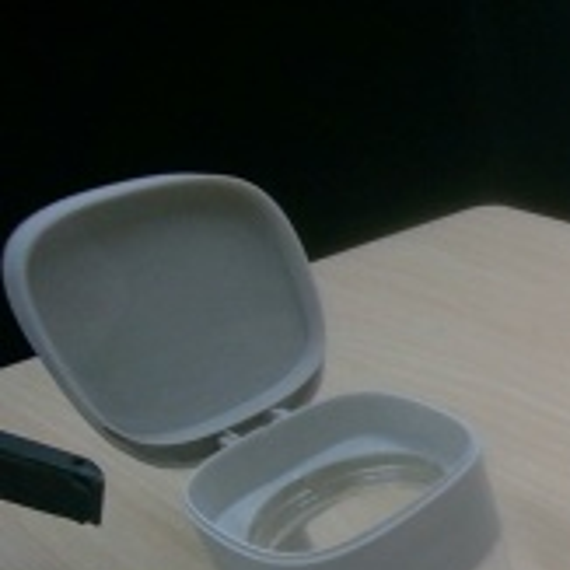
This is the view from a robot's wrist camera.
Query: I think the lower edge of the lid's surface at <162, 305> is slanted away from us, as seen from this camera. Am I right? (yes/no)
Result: Yes.
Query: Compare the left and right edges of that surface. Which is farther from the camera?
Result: Right.
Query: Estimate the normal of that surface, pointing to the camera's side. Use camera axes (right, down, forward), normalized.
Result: (0.55, 0.20, -0.81)
